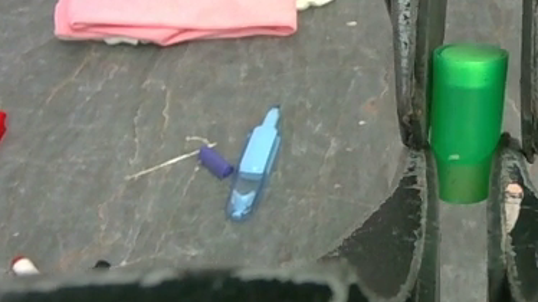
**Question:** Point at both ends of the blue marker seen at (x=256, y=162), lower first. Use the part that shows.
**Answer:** (x=234, y=221) and (x=278, y=107)

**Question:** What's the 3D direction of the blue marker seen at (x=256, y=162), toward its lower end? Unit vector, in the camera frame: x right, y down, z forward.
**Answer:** x=-0.26, y=0.76, z=-0.59

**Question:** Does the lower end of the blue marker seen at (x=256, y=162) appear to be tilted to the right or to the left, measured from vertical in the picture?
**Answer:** Left

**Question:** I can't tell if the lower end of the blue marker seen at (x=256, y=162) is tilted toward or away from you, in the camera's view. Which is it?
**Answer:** Toward

